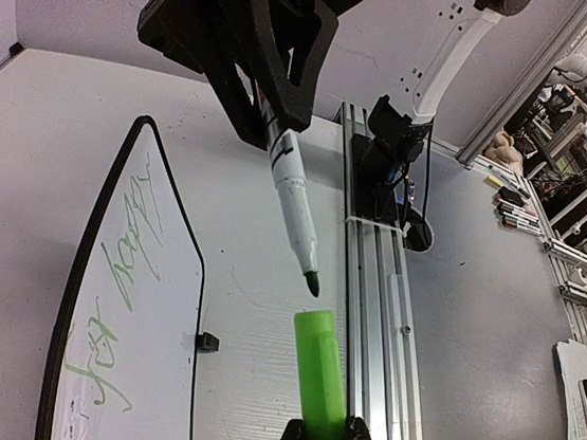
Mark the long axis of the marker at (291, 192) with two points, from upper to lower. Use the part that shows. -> (267, 87) and (317, 296)
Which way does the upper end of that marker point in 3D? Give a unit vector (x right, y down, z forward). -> (-0.22, -0.91, 0.36)
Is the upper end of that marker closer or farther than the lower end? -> Farther.
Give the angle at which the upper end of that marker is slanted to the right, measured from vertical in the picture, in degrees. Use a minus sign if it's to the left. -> -14
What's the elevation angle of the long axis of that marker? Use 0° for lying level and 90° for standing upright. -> 13 deg.
